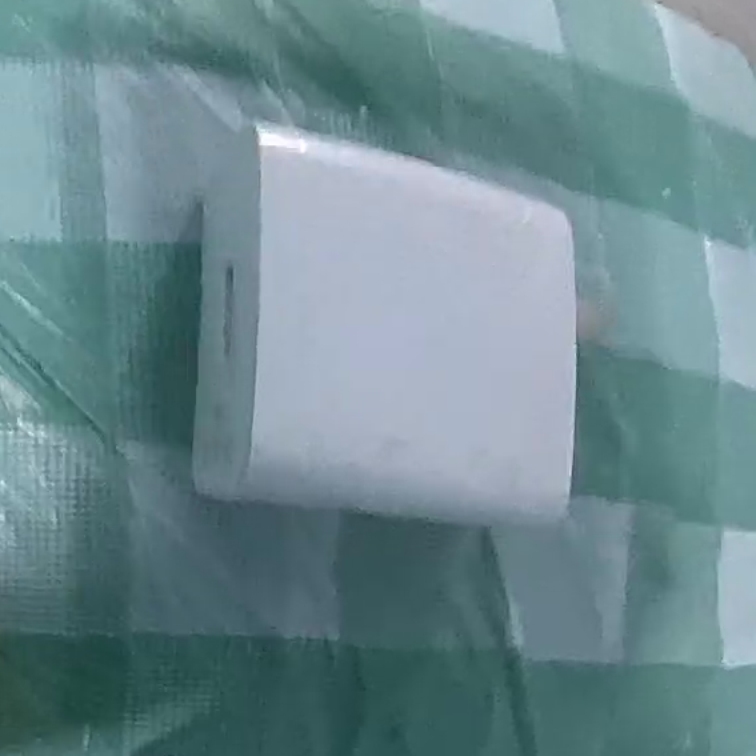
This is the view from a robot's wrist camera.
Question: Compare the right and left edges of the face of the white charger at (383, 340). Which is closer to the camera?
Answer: The left edge

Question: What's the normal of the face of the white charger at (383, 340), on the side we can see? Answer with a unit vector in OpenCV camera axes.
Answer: x=0.46, y=-0.08, z=-0.89

